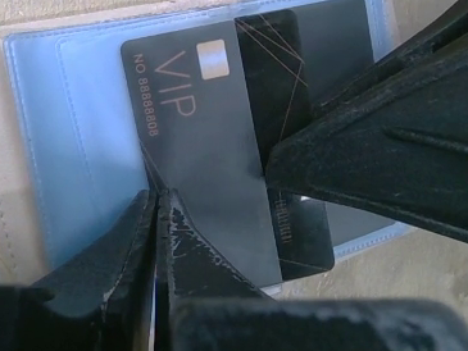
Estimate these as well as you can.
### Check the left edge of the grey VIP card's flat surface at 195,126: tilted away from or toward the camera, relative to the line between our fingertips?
Toward.

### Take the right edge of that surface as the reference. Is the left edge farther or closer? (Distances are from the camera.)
Closer.

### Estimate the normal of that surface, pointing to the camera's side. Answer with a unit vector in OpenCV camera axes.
(0.41, 0.13, -0.90)

